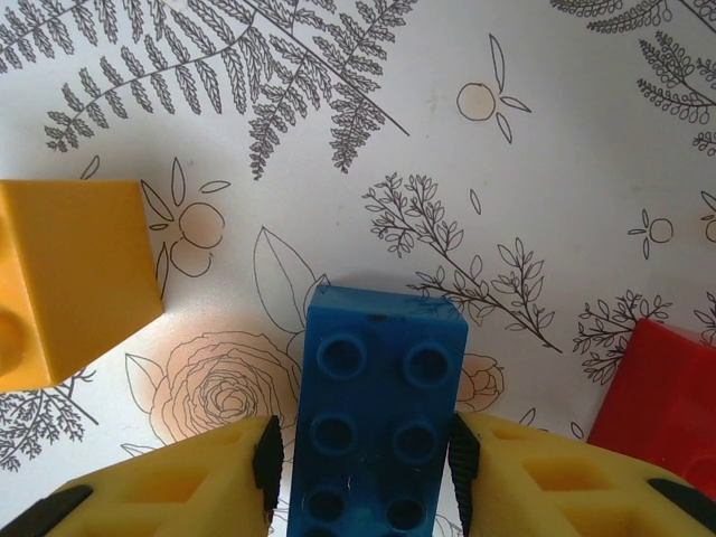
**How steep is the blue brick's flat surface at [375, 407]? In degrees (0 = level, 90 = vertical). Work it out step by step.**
Normal (right, down, forward): [0.00, 0.17, -0.98]
Up: [-0.01, 0.19, -0.98]
Result: 1°.

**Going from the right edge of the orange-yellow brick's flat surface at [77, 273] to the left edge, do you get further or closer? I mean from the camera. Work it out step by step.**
Normal (right, down, forward): [1.00, -0.10, -0.02]
Result: Closer.

